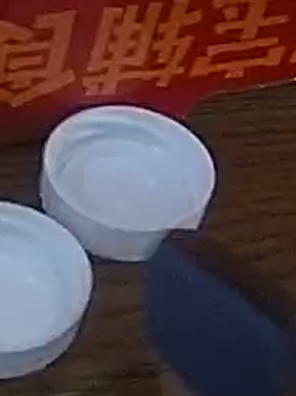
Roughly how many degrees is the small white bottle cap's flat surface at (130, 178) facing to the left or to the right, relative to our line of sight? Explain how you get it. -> Normal (right, down, forward): x=0.16, y=-0.61, z=-0.78
Result: 11 degrees right
